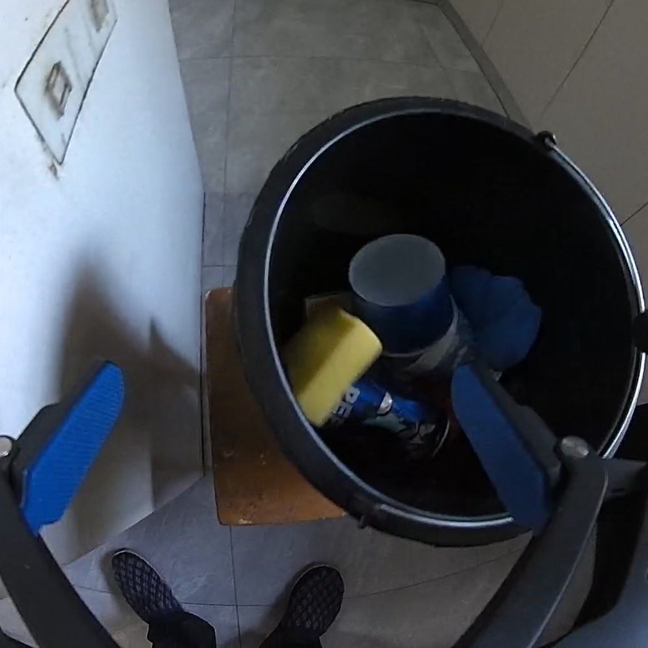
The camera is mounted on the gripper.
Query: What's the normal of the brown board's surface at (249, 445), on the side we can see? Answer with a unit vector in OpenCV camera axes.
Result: (0.16, -0.24, -0.96)
